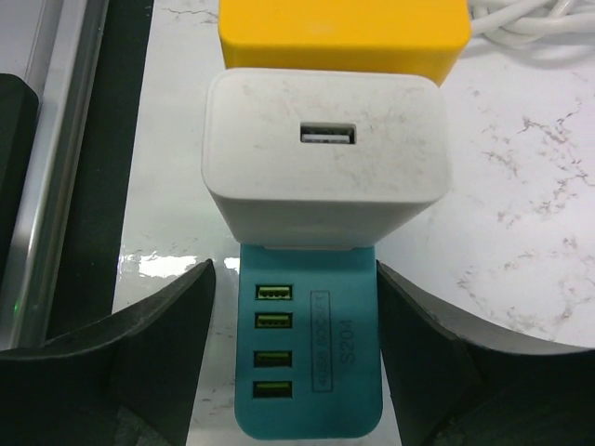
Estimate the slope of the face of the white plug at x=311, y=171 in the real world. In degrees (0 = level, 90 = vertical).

3°

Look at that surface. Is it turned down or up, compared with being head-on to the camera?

Up

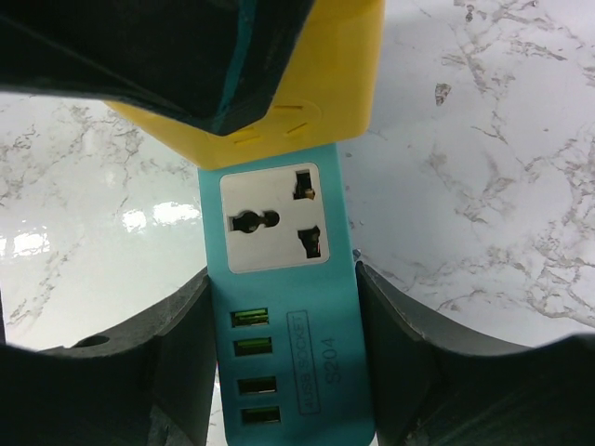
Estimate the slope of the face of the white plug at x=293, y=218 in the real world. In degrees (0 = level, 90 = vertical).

2°

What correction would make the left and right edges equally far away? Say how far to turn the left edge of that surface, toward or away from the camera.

Turn it toward the camera by 5°

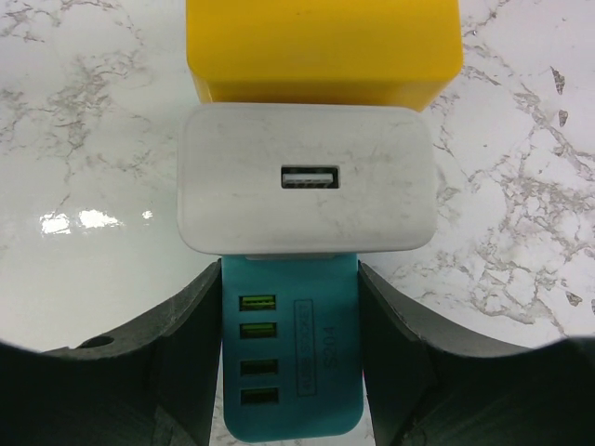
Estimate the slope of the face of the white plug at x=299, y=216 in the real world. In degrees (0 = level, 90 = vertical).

2°

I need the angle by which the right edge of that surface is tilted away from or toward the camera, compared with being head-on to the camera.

Away from the camera by 6°

